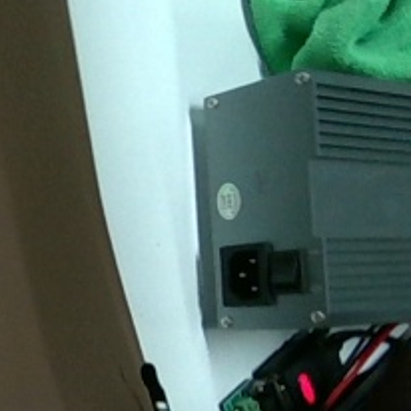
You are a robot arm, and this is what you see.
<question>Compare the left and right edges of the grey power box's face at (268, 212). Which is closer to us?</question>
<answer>the right edge</answer>
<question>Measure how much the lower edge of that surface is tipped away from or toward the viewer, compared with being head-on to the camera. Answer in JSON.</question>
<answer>{"direction": "toward", "degrees": 3}</answer>
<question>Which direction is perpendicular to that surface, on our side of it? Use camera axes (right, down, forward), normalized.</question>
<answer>x=-0.55, y=-0.06, z=-0.84</answer>
